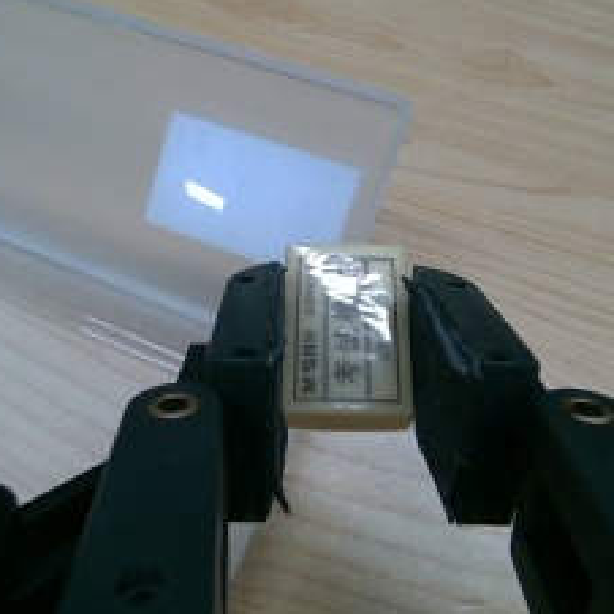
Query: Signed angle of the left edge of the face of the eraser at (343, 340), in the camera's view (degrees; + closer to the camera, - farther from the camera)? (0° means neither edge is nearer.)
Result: 7
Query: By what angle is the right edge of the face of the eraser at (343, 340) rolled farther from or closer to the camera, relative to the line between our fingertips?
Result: farther by 2 deg
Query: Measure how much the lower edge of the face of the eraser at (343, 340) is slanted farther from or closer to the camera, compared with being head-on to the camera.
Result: closer by 22 deg
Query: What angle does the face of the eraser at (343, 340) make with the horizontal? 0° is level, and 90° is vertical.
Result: 6 deg
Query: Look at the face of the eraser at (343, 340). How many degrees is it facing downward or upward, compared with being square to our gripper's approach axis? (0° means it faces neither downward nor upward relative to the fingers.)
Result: up by 45 deg
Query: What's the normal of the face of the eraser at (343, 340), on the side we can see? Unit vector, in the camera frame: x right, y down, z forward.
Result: [0.05, -0.43, -0.90]
